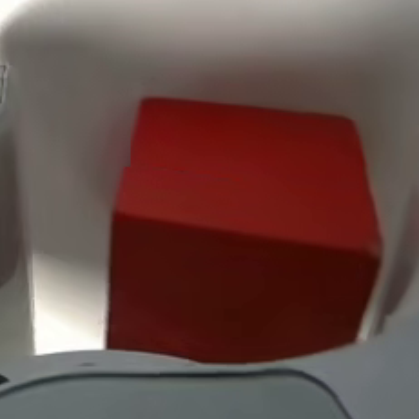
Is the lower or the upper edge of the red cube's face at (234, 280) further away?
Lower.
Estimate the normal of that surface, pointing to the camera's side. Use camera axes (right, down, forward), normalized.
(-0.08, 0.51, -0.86)
